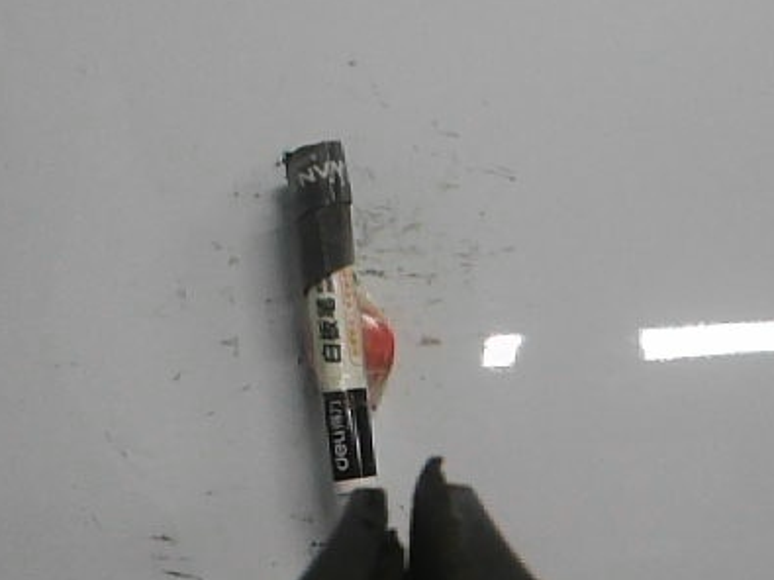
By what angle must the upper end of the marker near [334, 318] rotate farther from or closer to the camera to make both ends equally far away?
turn it closer to the camera by 6°
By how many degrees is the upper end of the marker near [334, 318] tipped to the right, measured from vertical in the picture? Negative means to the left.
-7
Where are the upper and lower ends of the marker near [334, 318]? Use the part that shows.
[314, 143] and [354, 491]
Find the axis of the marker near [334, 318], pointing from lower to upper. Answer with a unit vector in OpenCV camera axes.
(-0.12, -0.98, 0.13)
